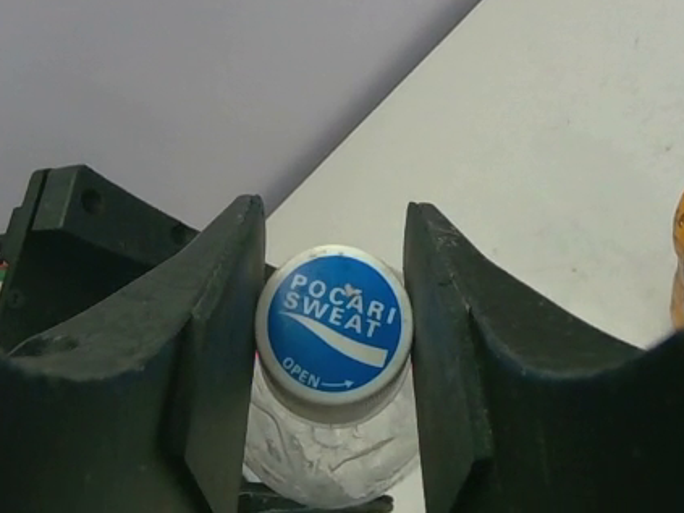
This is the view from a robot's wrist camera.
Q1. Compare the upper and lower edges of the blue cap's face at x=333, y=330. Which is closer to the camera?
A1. The lower edge

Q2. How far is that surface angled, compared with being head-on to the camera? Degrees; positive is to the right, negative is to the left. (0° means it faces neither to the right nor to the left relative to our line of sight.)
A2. 0

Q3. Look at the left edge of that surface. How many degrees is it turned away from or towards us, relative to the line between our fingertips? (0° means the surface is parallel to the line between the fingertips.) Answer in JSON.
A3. {"direction": "towards", "degrees": 1}

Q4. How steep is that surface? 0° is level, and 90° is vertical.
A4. 25 degrees

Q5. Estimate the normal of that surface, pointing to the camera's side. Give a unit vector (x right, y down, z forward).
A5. x=0.02, y=-0.31, z=-0.95

